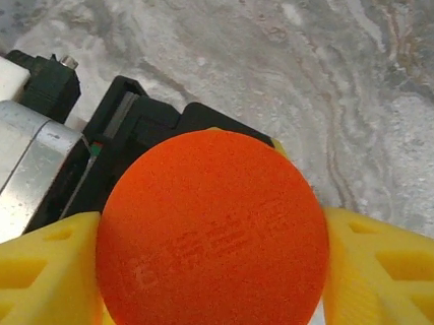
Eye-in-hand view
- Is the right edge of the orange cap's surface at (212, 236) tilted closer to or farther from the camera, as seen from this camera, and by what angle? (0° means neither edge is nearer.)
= Farther from the camera by 1°
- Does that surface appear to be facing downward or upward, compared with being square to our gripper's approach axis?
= Upward
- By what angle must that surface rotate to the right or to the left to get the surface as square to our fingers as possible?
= 0°
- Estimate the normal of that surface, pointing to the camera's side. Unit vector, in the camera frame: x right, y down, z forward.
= [0.02, -0.12, -0.99]
